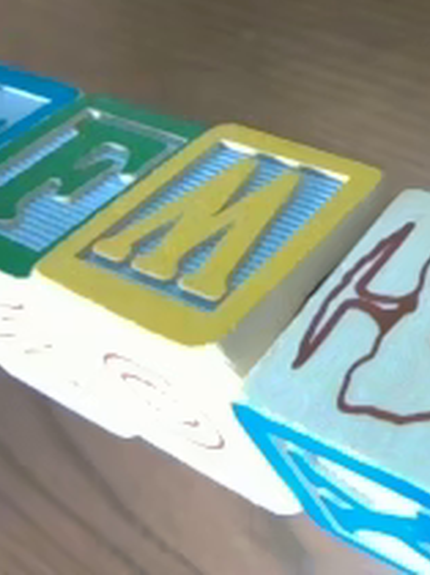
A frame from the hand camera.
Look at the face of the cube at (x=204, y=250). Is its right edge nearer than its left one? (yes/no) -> Yes.
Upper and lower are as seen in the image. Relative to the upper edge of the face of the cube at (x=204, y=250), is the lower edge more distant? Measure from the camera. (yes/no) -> No.
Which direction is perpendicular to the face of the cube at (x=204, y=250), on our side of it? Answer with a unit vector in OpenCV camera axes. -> [-0.38, -0.68, -0.63]
